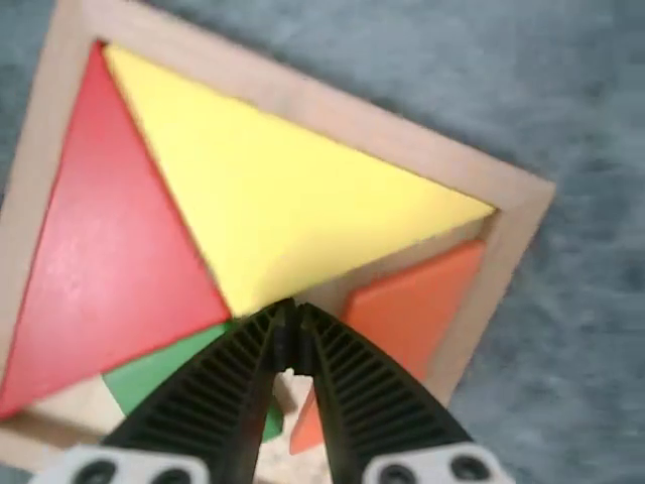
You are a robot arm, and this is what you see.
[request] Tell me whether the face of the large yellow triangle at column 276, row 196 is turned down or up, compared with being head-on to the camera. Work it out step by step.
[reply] Normal (right, down, forward): (-0.01, 0.24, -0.97)
Result: down
